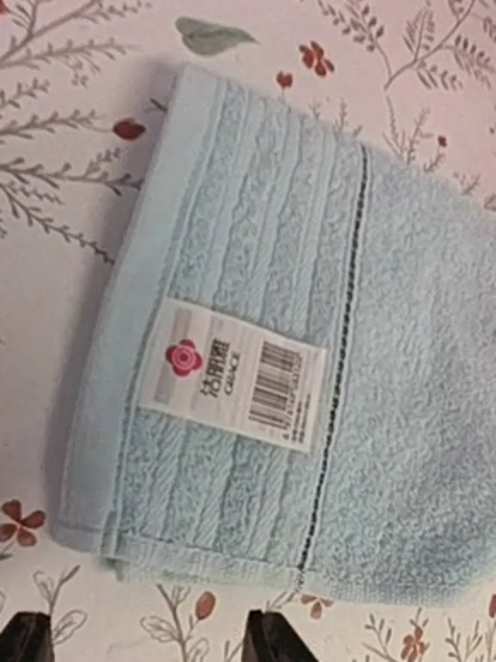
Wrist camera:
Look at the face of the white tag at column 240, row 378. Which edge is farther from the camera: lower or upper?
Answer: The upper edge
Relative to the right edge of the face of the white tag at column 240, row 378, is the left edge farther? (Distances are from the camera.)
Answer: No
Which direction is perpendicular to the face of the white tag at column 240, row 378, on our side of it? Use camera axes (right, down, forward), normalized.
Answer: [0.40, -0.25, -0.88]
